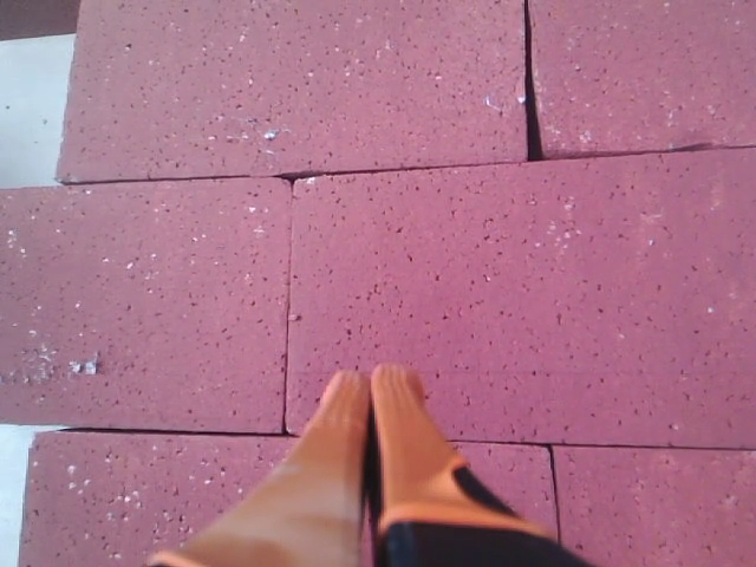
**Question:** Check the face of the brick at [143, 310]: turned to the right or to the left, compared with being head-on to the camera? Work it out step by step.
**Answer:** Normal (right, down, forward): (-0.19, -0.15, -0.97)
Result: left

